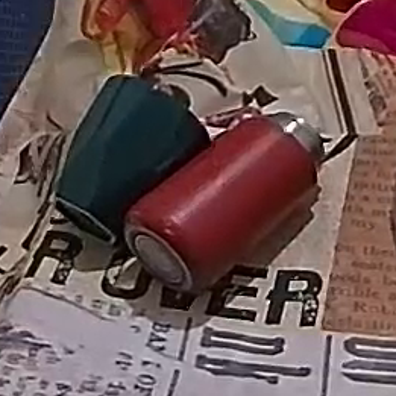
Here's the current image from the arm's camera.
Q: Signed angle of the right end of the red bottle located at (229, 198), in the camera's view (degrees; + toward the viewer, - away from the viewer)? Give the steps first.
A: Ends: right (309, 122); left (147, 270)
Axis, left to right (right, down, forward): x=0.64, y=-0.60, z=0.47
Result: -30
